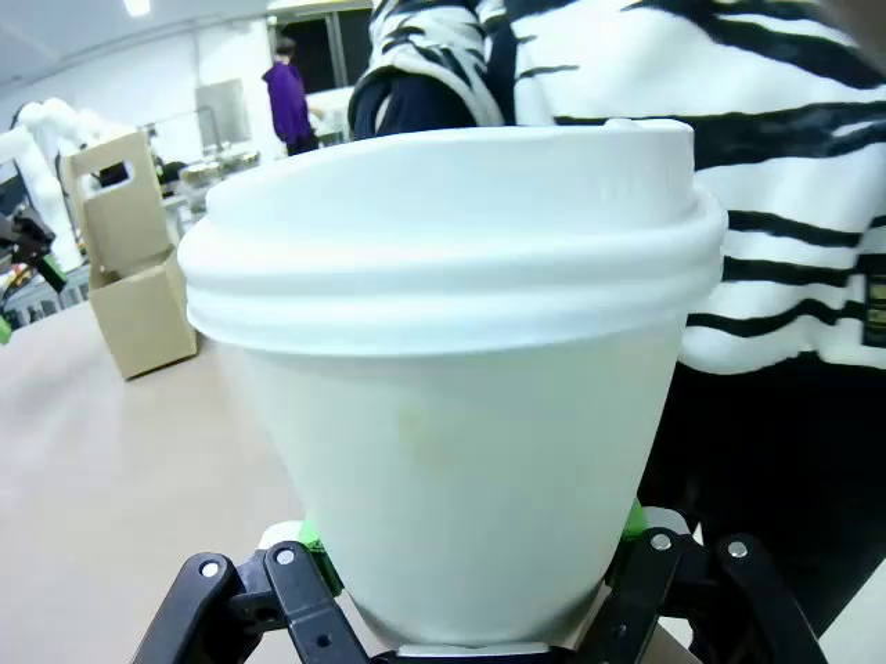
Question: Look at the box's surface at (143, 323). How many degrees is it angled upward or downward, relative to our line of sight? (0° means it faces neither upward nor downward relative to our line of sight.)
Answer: down by 20°

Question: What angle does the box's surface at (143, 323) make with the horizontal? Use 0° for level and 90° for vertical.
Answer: 90°

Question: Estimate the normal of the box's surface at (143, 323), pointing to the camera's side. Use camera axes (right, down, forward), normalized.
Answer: [0.44, 0.36, -0.82]

